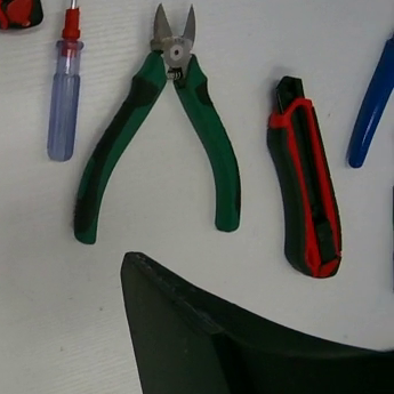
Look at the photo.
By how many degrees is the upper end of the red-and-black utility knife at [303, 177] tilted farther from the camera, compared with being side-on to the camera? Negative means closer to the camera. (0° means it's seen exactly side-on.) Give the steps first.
Ends: upper [287, 76]; lower [319, 278]
Axis, lower to upper (right, down, forward): x=-0.21, y=-0.90, z=-0.39
Result: -24
